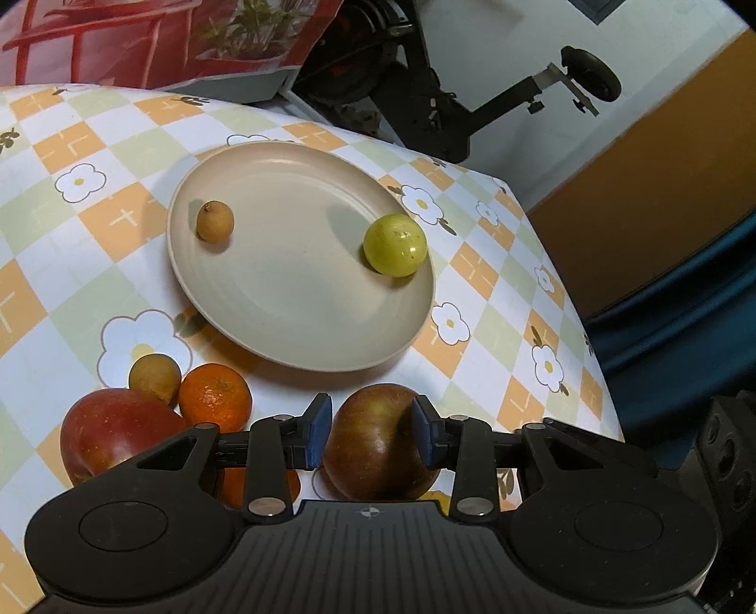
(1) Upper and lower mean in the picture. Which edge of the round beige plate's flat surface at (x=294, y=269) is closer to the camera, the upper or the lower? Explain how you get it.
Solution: Normal (right, down, forward): [0.50, -0.43, -0.75]
Result: lower
